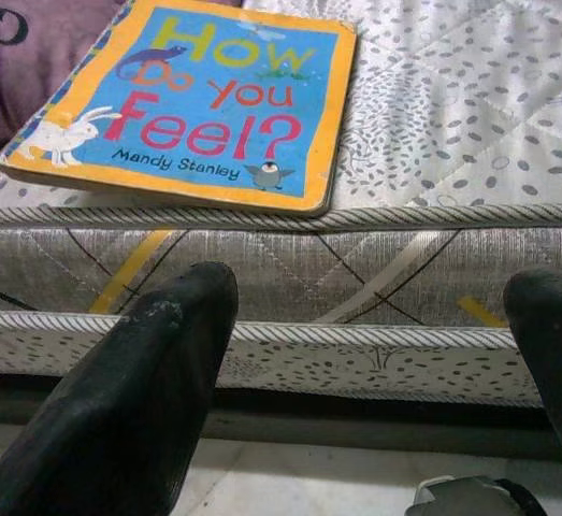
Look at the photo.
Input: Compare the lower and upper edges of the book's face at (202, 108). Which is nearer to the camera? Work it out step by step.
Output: Normal (right, down, forward): [-0.03, -0.55, -0.83]
Result: Lower.
